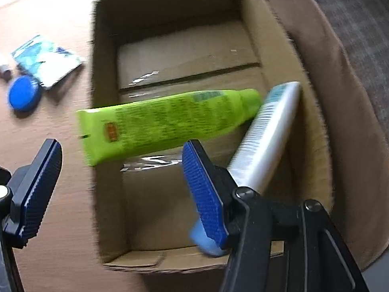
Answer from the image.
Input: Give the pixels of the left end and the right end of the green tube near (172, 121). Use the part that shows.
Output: (81, 139) and (261, 99)
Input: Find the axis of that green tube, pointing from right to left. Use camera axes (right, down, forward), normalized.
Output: (-0.92, 0.23, -0.32)
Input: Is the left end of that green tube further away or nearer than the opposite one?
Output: Nearer.
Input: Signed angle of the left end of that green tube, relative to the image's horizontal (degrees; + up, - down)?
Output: -13
